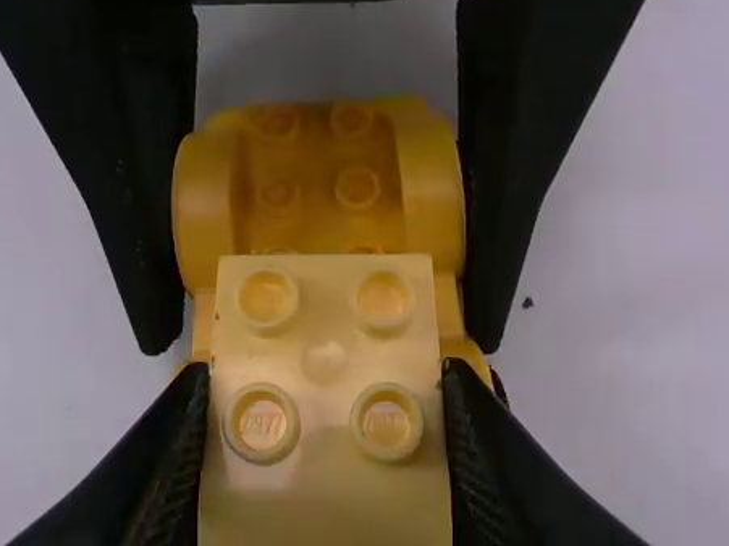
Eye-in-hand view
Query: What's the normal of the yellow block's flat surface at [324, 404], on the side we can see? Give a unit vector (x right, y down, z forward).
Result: (0.03, -0.31, -0.95)
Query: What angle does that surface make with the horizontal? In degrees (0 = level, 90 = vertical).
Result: 3°.
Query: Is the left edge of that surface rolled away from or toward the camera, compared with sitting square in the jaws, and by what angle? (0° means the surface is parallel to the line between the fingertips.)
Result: Away by 1°.
